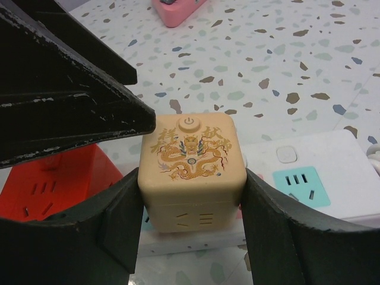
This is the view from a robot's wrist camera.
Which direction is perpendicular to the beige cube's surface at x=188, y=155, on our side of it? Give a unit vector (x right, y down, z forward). (-0.03, -0.67, -0.75)
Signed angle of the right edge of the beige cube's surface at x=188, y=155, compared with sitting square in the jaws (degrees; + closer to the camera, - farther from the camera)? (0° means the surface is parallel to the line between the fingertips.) 1
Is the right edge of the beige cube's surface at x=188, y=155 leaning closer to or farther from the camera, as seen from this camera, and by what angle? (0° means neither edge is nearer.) 3° closer to the camera
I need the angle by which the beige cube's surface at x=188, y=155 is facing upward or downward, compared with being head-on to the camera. 39° upward
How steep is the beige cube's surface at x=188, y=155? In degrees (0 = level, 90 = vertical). 10°
